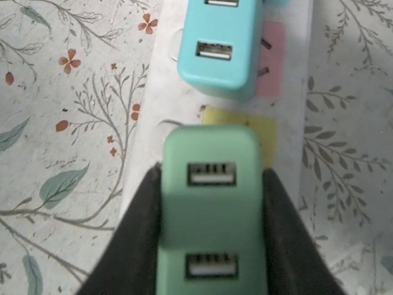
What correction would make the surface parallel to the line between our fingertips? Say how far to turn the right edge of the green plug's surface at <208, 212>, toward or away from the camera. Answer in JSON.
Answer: {"turn": "away", "degrees": 1}
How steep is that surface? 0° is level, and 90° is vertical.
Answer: 9°
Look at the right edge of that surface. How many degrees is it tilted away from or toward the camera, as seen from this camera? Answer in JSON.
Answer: {"direction": "toward", "degrees": 1}
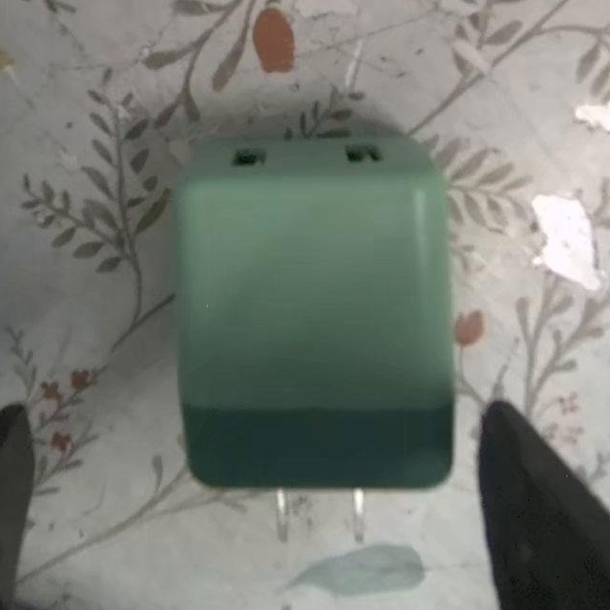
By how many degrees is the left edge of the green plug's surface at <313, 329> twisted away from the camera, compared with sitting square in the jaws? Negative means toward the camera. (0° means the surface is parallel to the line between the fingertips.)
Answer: 5
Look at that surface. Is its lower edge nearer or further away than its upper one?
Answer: further away
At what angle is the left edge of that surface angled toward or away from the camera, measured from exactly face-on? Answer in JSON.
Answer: {"direction": "toward", "degrees": 1}
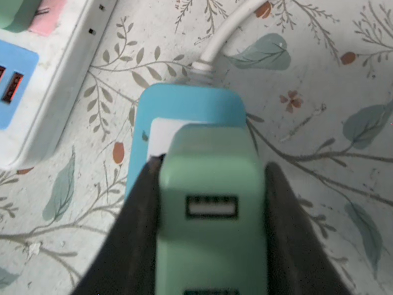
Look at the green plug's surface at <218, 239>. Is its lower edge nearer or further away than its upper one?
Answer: further away
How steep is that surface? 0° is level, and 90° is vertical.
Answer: 11°
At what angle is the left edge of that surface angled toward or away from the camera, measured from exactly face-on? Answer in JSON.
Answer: {"direction": "none", "degrees": 0}
